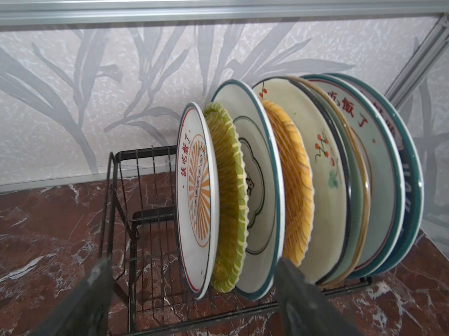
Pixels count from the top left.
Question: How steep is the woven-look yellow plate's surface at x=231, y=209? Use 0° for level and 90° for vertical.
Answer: 83 degrees

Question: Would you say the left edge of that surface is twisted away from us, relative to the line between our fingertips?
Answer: yes

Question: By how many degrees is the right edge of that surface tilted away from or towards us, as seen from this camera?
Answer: 70 degrees towards

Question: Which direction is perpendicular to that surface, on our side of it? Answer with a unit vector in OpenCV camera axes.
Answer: x=-0.94, y=0.01, z=-0.33

